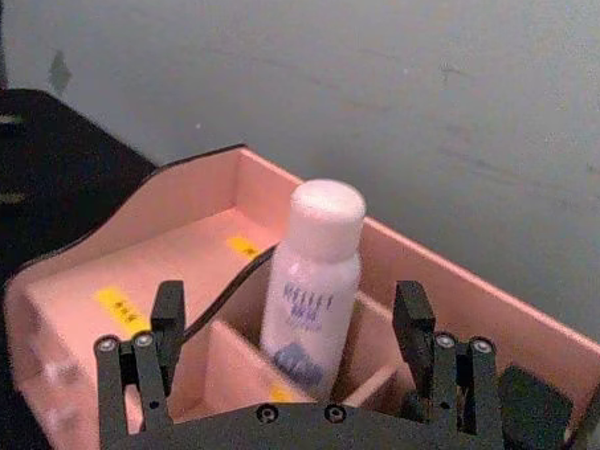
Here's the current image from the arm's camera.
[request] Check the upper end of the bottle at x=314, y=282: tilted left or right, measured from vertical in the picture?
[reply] Right.
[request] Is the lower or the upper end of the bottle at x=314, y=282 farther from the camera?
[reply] Lower.
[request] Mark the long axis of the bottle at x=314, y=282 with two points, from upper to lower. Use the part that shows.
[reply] x=331, y=180 and x=295, y=395
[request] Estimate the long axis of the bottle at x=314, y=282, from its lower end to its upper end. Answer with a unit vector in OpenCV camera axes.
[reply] x=0.14, y=-0.88, z=-0.46
